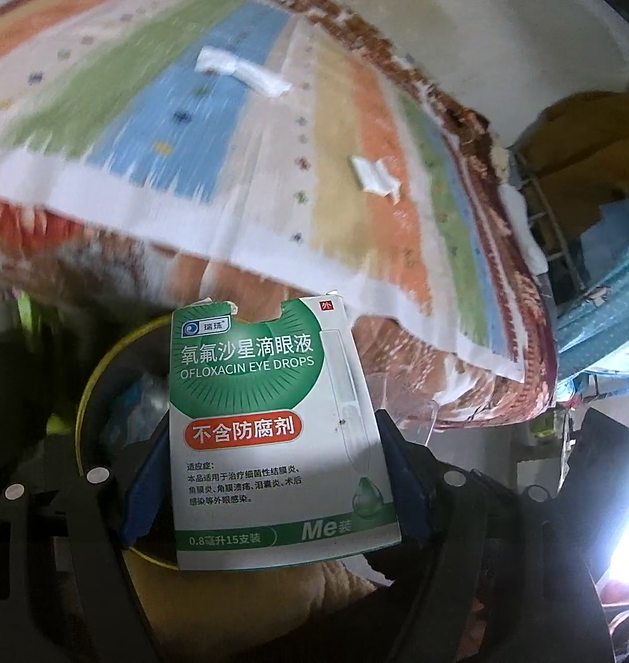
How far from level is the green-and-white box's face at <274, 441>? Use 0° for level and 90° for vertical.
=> 34 deg
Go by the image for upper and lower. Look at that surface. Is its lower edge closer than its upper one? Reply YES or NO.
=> YES
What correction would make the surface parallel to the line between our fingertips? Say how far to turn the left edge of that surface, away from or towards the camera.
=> 0 deg
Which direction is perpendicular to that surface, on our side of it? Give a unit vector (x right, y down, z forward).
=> [0.11, -0.55, -0.83]
